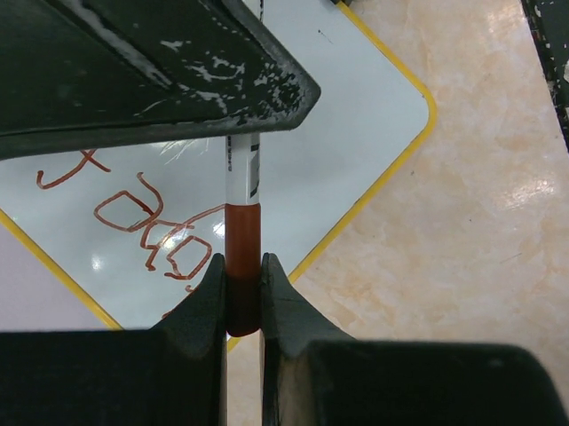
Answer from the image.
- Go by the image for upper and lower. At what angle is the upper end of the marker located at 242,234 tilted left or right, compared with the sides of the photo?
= 0°
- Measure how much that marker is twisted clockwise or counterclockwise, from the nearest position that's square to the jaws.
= 0°
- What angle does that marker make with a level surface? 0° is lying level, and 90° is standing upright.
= 18°
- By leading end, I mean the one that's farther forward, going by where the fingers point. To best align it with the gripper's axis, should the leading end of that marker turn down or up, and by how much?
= turn it 51° down
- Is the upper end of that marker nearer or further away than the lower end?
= nearer
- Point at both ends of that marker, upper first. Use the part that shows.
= 242,134 and 242,336
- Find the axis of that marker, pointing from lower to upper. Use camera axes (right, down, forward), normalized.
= [0.02, -0.98, -0.19]
